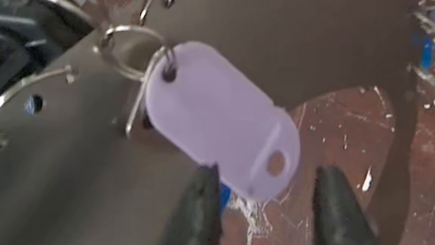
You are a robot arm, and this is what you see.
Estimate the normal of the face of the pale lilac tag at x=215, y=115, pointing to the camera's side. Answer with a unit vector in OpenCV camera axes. (0.20, 0.13, -0.97)
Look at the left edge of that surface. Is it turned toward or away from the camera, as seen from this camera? toward the camera
